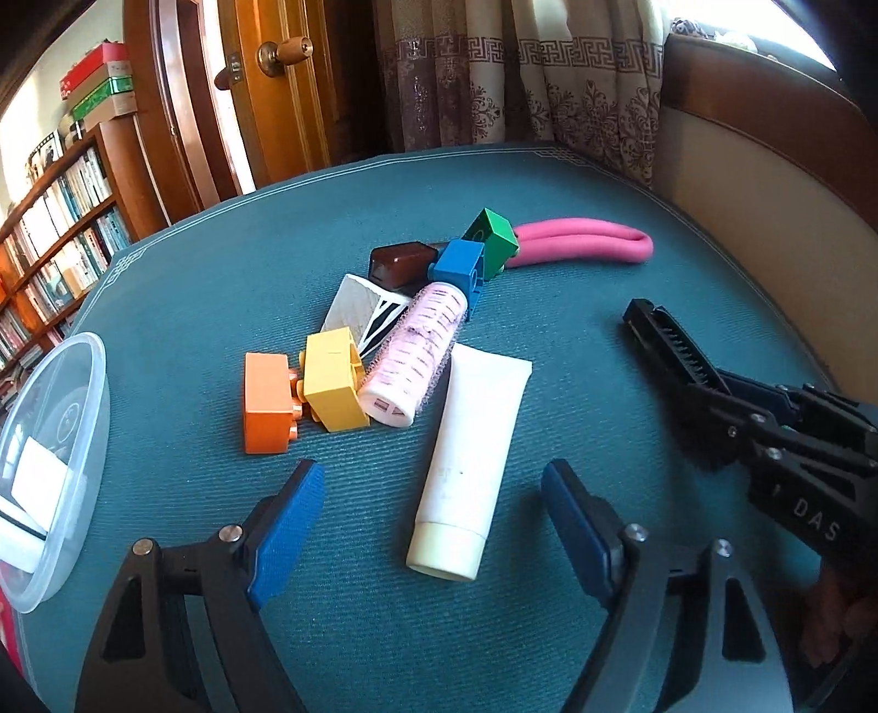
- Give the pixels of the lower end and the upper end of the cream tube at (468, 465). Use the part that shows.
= (437, 576) and (495, 351)
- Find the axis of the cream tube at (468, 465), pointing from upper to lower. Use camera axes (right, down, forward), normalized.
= [-0.27, 0.73, -0.63]
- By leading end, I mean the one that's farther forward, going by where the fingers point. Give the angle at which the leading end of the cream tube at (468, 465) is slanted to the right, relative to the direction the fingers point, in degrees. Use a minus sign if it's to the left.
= 20
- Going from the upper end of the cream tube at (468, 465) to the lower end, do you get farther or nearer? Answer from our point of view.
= nearer
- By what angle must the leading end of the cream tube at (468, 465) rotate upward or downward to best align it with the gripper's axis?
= turn it down by 37 degrees
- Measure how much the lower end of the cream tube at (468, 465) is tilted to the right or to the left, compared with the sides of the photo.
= left by 15 degrees
